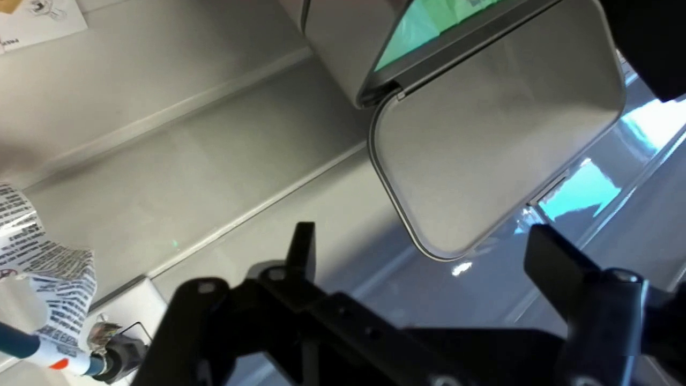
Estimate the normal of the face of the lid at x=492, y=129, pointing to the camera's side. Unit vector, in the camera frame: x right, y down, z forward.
x=0.39, y=0.01, z=-0.92
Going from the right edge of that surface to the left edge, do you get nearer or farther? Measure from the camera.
nearer
